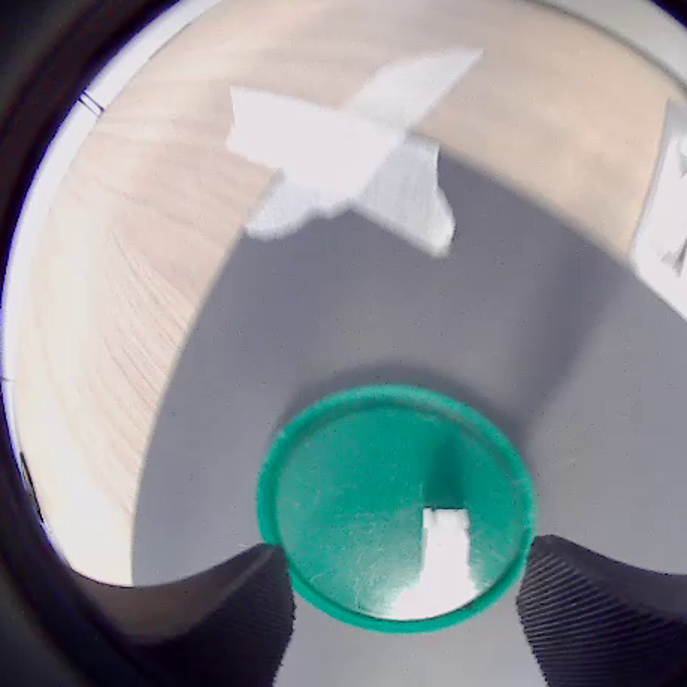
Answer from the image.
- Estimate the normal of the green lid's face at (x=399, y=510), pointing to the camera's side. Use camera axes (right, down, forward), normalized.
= (-0.25, -0.07, -0.96)
